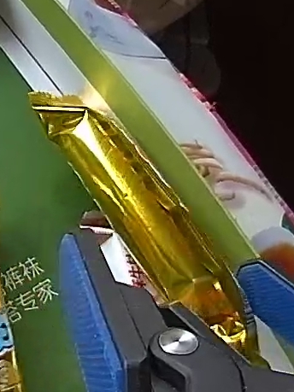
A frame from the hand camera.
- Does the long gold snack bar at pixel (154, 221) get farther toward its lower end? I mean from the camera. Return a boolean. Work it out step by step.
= Ends: lower (261, 360); upper (40, 85)
Axis, upper to lower (right, down, forward): [0.63, 0.75, -0.21]
Result: false
